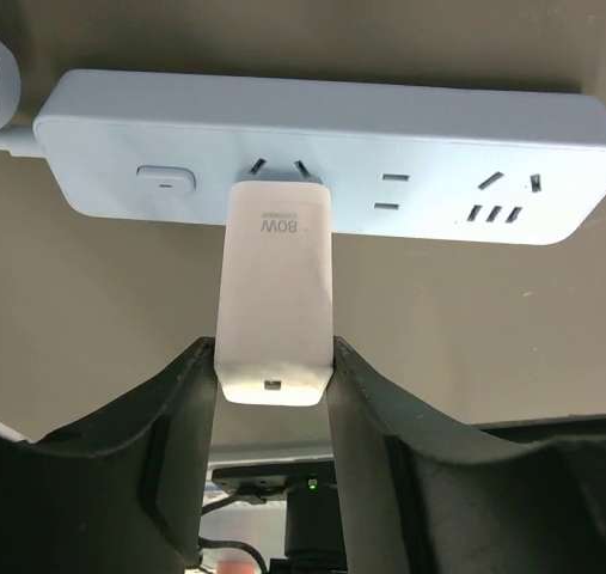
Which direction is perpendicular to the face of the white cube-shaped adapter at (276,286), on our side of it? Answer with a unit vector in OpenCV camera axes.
[0.06, -0.21, -0.98]
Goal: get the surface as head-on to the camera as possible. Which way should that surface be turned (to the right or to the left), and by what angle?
0 degrees
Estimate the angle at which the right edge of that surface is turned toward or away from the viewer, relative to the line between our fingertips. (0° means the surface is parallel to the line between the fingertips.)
0 degrees
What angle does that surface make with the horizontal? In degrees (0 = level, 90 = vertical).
63 degrees
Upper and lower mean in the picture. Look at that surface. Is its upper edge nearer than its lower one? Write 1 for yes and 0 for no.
0
